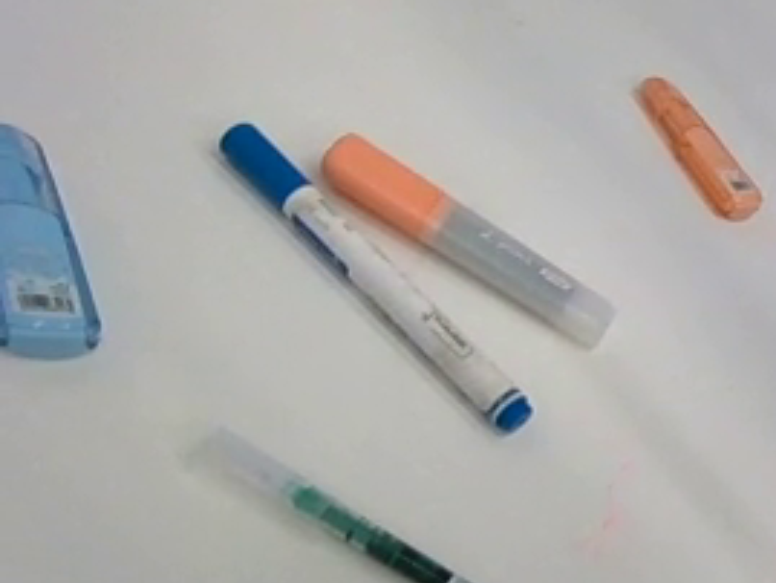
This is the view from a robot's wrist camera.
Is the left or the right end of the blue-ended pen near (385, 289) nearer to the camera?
Right.
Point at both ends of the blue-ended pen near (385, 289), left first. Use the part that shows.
(228, 131) and (521, 425)
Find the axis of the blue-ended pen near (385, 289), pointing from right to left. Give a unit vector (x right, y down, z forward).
x=-0.64, y=-0.68, z=0.37
